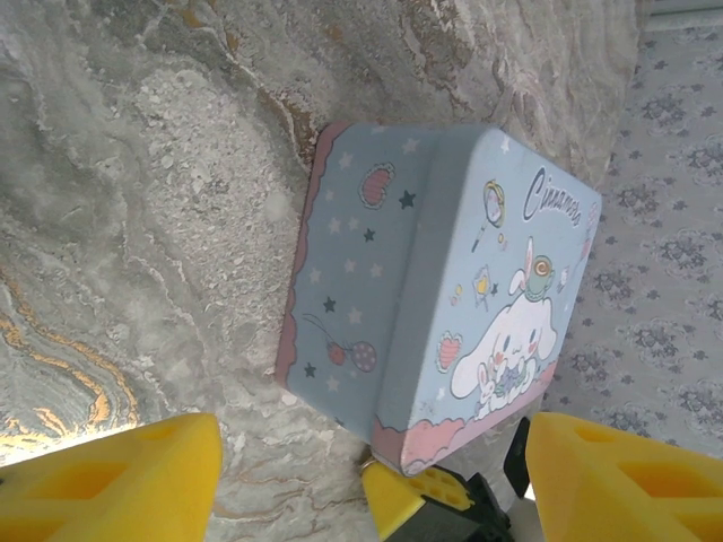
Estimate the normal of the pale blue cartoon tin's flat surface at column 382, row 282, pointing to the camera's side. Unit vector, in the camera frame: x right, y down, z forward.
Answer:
[-0.67, -0.02, -0.74]
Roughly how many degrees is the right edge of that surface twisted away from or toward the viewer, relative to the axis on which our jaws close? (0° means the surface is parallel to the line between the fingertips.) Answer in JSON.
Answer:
{"direction": "toward", "degrees": 40}
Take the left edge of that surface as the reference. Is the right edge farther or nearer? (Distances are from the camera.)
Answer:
Nearer
